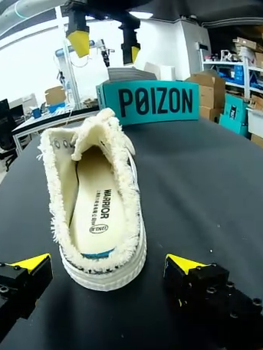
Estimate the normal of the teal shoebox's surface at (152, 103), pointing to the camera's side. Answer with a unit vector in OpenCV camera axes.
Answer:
x=0.29, y=0.50, z=-0.82
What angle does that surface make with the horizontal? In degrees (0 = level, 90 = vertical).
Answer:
90°
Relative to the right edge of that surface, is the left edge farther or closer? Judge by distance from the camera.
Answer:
closer
